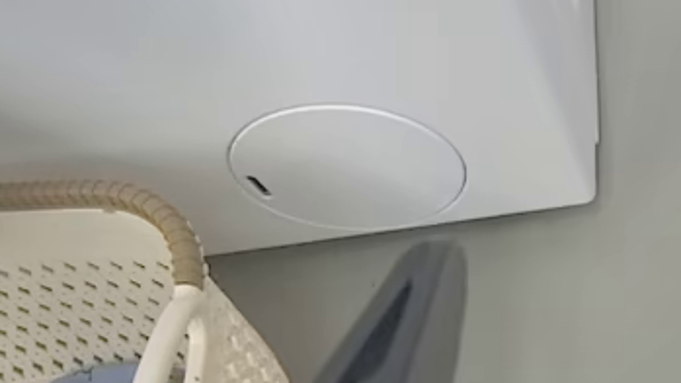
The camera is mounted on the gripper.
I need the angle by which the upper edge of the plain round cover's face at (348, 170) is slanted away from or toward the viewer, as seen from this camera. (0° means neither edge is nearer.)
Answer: toward the viewer by 58°
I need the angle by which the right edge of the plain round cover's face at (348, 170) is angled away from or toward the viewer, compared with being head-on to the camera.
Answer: toward the viewer by 8°
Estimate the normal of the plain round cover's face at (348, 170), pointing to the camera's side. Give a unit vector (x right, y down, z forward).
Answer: x=-0.08, y=0.86, z=-0.51
